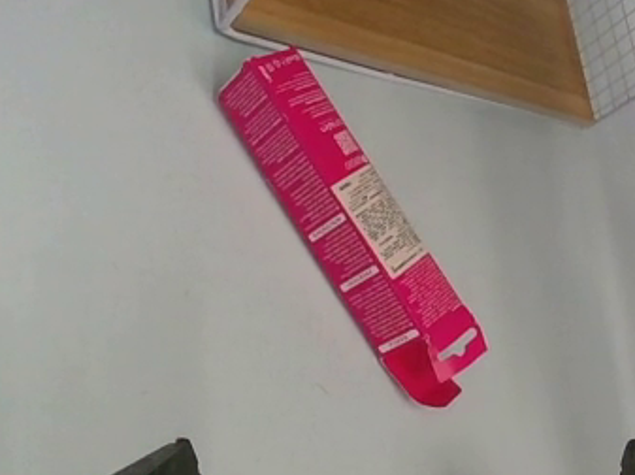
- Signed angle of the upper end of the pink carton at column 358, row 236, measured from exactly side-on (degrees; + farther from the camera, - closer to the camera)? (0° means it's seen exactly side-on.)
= 1
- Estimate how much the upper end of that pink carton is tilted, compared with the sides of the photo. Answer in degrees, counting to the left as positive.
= 33
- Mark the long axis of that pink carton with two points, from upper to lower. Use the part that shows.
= column 247, row 61 and column 461, row 395
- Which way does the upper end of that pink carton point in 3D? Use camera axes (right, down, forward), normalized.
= x=-0.55, y=-0.84, z=0.04
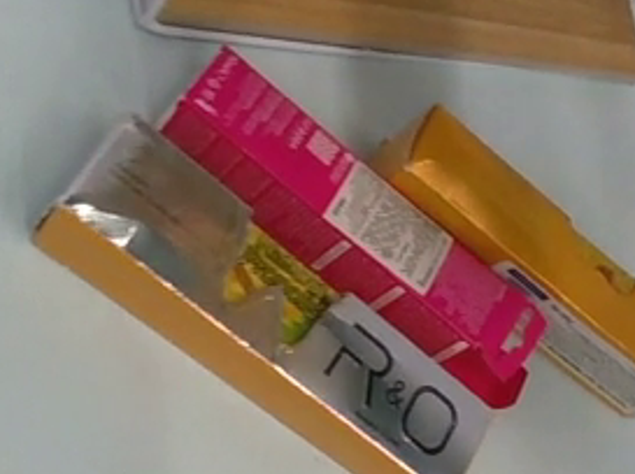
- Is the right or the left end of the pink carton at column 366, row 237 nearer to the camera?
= Left
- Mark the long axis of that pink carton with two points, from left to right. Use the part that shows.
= column 186, row 93 and column 536, row 373
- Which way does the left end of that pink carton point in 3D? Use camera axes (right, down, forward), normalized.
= x=-0.78, y=-0.60, z=-0.17
